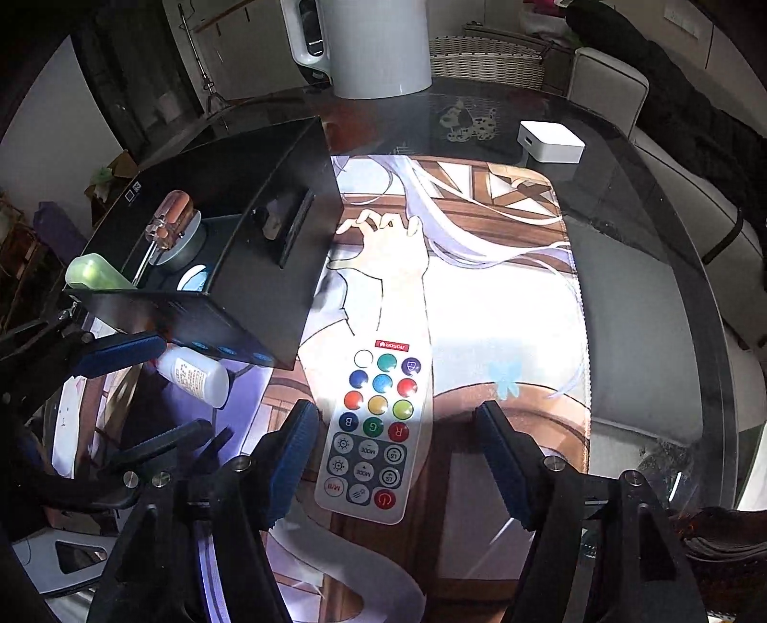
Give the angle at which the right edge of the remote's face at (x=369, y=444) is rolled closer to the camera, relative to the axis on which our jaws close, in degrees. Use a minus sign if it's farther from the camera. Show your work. Normal (right, down, forward): (-0.12, -0.42, -0.90)
Line between the fingertips: (1.00, 0.00, -0.04)
Result: 5
